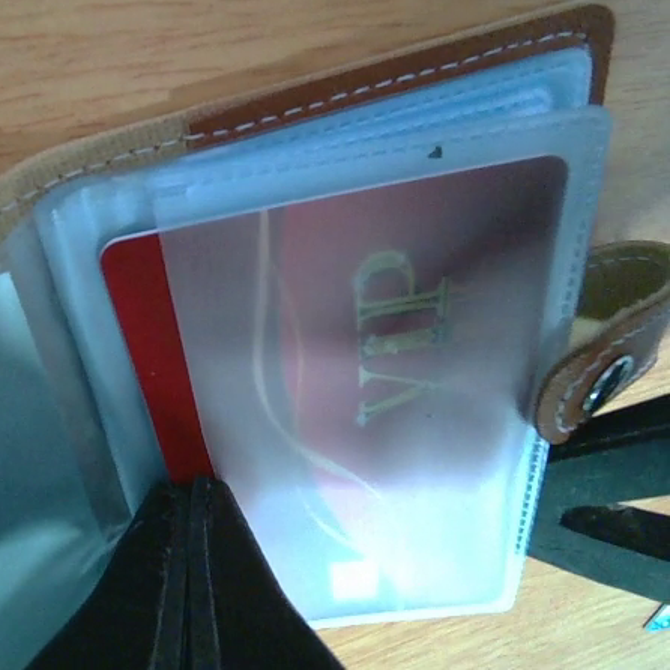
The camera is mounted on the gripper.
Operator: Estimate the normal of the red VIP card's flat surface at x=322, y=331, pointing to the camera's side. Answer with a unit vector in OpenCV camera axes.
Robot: [0.28, 0.58, -0.76]
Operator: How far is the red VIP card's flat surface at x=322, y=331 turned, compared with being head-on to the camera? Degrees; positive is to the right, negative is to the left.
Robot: 19
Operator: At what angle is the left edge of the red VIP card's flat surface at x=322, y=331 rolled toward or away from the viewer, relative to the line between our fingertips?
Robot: toward by 6°
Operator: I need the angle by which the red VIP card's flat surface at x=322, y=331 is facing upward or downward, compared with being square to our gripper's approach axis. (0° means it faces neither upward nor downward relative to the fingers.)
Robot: down by 7°
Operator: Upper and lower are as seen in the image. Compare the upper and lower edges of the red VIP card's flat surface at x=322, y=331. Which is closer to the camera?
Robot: upper
